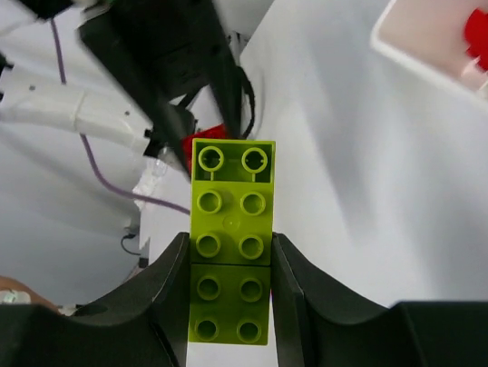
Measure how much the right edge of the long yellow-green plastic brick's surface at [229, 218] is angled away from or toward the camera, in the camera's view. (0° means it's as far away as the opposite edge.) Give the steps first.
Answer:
Normal (right, down, forward): (-0.02, 0.05, -1.00)
Result: Toward the camera by 4 degrees.
